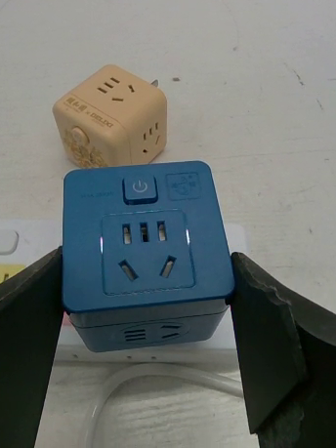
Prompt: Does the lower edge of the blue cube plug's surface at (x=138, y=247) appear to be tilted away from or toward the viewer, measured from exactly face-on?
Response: Toward the viewer.

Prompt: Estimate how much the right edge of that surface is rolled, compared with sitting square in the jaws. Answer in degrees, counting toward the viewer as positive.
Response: -2

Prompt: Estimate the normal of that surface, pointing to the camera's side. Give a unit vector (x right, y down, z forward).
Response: [0.05, -0.49, -0.87]

